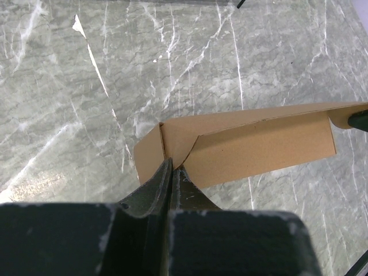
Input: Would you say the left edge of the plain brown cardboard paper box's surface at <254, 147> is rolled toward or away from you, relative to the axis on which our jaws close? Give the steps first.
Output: Normal (right, down, forward): (0.36, -0.02, -0.93)
Line between the fingertips: (1.00, 0.01, 0.00)
Result: Toward.
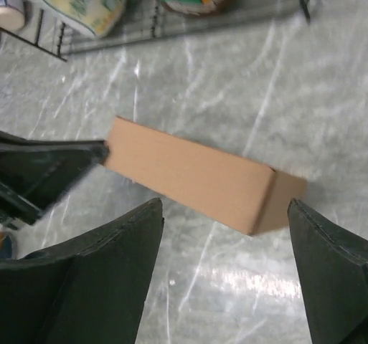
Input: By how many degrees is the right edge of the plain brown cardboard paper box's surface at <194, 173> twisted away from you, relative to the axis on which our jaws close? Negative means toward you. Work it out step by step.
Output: Normal (right, down, forward): (-0.58, -0.20, -0.79)
Line between the fingertips: (0.98, 0.00, -0.19)
Result: -25
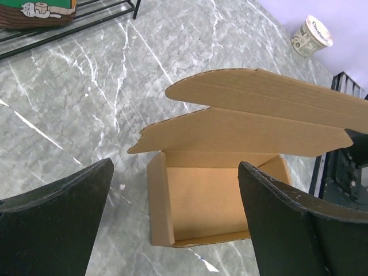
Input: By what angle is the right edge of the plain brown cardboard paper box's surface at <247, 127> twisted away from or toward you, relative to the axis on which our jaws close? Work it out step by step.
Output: Normal (right, down, forward): (0.10, 0.92, -0.37)
Line between the fingertips: (1.00, 0.01, 0.00)
Result: Away by 6 degrees.
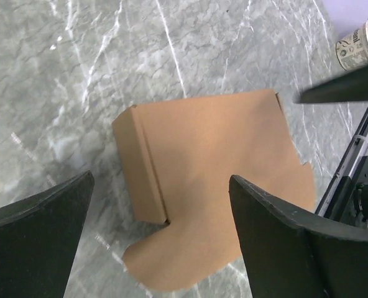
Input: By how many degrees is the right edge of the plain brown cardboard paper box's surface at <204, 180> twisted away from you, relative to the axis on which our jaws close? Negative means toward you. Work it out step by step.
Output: Normal (right, down, forward): (0.53, -0.20, -0.83)
Line between the fingertips: (1.00, 0.01, 0.05)
Result: 29
